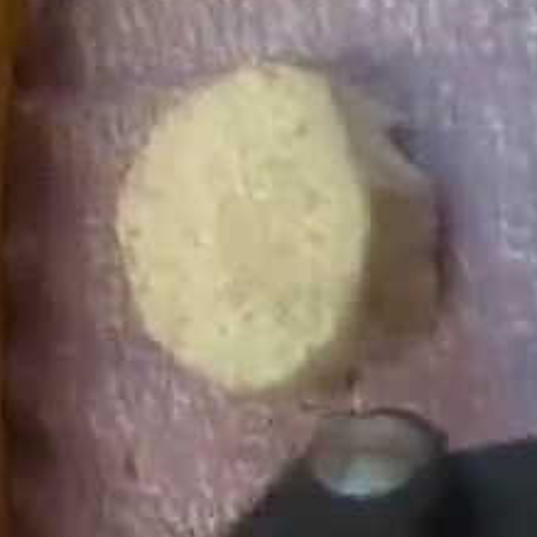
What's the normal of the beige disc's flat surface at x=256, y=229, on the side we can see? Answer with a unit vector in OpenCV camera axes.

x=-0.53, y=-0.16, z=-0.83

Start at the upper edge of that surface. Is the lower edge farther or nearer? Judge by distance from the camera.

nearer

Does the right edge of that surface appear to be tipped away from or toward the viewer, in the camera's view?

toward the viewer

